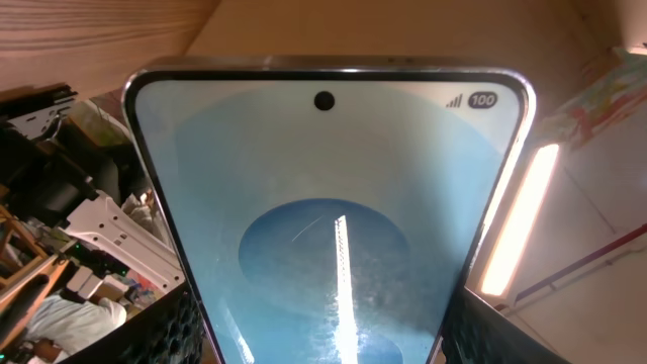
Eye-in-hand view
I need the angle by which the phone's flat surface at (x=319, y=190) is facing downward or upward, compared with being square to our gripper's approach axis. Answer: 6 degrees down
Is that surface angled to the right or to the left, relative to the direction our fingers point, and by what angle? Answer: 1 degree left
